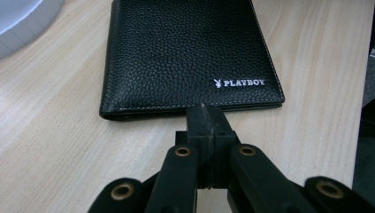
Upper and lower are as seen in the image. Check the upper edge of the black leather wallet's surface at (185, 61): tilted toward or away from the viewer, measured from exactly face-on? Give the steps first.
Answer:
Normal (right, down, forward): x=0.04, y=-0.41, z=-0.91
Result: away from the viewer
